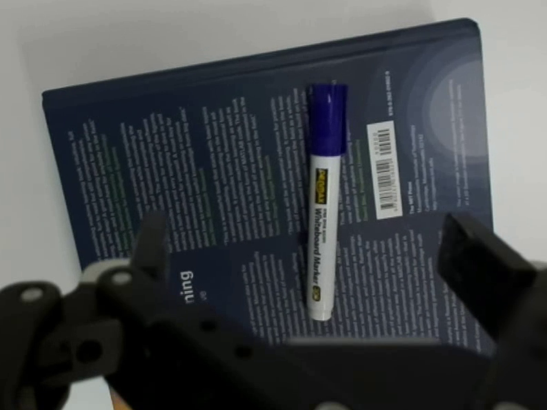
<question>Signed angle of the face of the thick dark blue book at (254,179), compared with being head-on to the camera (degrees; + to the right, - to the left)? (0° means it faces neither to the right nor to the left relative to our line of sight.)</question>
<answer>4</answer>
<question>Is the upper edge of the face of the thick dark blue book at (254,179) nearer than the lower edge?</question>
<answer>Yes</answer>
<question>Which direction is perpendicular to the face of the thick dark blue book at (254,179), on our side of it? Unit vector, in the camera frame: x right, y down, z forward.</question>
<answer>[0.11, 0.26, -0.96]</answer>
